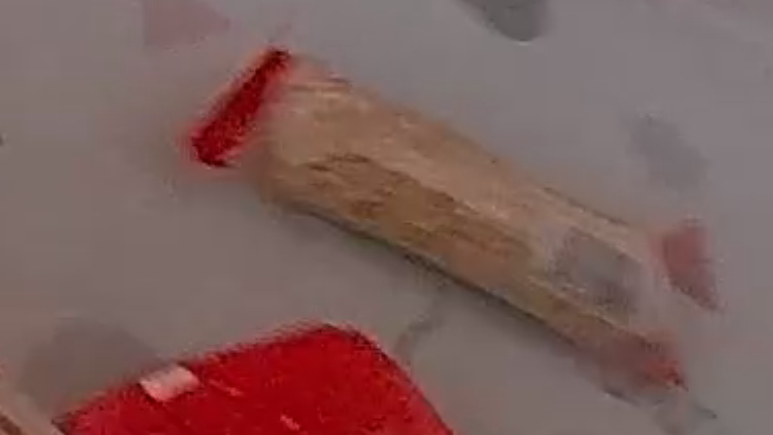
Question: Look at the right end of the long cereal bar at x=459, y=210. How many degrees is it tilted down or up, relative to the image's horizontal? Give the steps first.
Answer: Ends: right x=697, y=346; left x=216, y=85
Result: down by 29°

